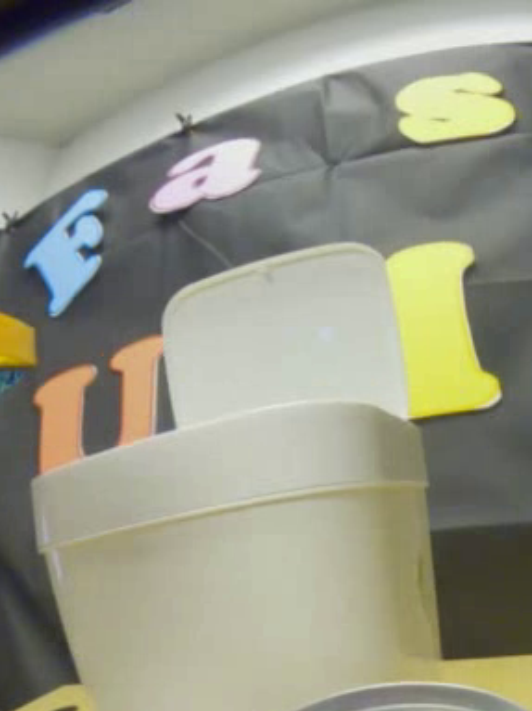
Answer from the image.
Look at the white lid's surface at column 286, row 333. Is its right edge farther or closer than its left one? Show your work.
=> Normal (right, down, forward): (-0.44, -0.22, -0.87)
Result: Closer.
